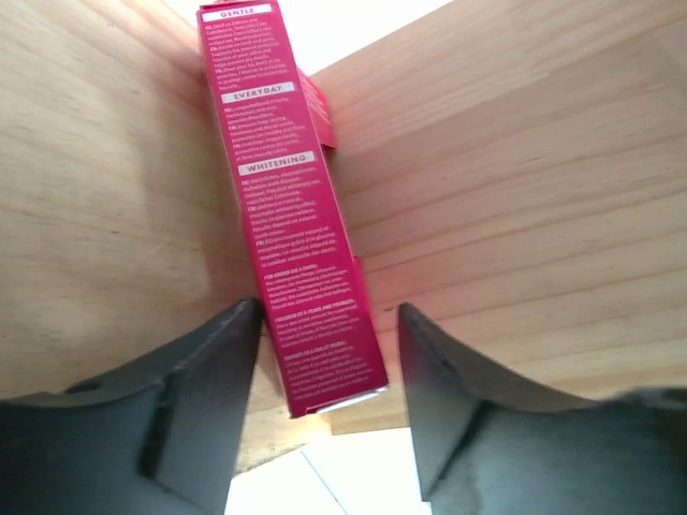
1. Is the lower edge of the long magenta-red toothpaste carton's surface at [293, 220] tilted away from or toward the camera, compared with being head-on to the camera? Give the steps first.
Normal (right, down, forward): x=0.08, y=-0.23, z=-0.97
Result: toward
